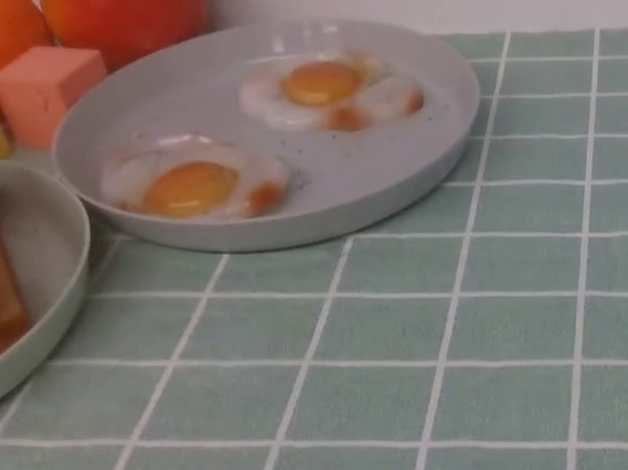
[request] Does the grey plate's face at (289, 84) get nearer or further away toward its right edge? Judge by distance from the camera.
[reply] nearer
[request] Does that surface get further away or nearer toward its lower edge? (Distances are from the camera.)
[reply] nearer
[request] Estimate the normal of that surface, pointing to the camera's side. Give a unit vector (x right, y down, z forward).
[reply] [-0.16, -0.80, -0.58]
